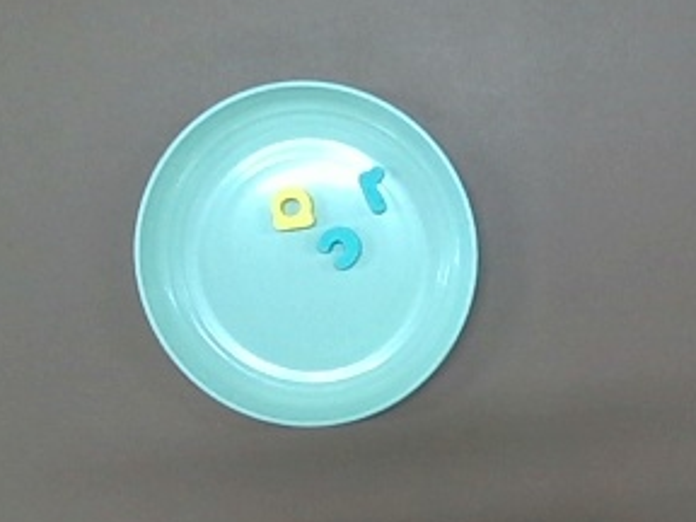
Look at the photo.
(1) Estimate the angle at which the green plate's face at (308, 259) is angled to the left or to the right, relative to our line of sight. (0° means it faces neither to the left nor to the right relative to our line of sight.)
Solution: 7° left
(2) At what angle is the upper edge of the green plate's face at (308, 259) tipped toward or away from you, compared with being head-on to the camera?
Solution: 3° toward
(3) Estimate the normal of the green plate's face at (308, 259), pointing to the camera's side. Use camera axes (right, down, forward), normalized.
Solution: [-0.08, 0.05, -1.00]
